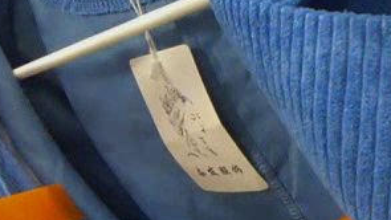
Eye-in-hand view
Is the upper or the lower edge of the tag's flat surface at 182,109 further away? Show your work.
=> Normal (right, down, forward): x=-0.55, y=0.26, z=-0.79
Result: lower
